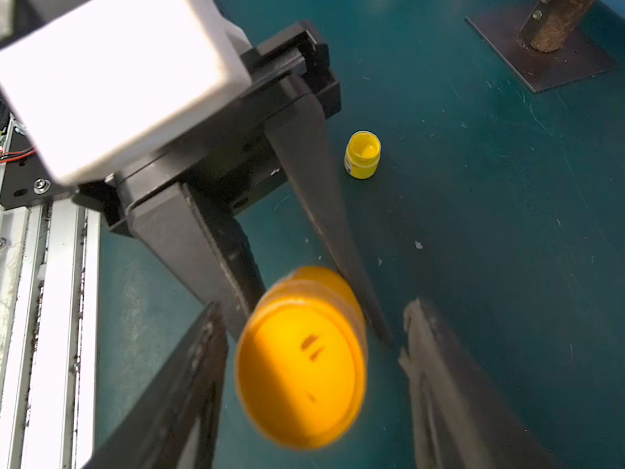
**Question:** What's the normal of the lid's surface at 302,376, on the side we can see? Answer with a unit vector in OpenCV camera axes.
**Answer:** [-0.01, 0.11, -0.99]

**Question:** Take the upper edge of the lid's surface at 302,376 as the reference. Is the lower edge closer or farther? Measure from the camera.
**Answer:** farther

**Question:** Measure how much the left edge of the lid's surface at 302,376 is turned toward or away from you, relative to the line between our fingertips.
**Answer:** away from me by 1 degree

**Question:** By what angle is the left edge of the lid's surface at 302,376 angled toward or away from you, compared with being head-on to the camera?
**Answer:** away from me by 2 degrees

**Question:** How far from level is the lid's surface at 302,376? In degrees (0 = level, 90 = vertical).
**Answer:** 30 degrees

